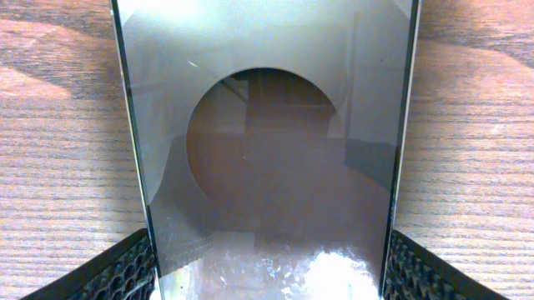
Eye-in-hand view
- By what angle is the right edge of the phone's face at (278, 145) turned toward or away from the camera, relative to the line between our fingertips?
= Away by 1 degree.
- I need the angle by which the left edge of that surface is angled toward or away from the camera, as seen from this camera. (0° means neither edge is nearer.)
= Toward by 3 degrees.
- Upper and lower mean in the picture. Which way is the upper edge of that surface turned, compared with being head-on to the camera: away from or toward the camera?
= Toward.
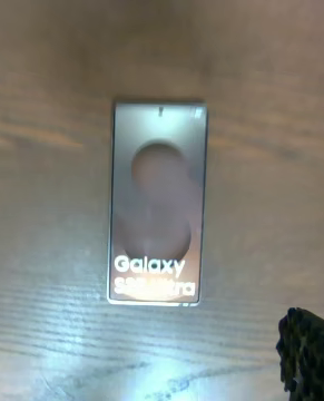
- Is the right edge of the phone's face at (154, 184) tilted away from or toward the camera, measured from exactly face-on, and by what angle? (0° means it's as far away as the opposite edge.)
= Away by 6 degrees.
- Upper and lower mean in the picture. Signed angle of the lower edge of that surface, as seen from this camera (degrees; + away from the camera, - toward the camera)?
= 2
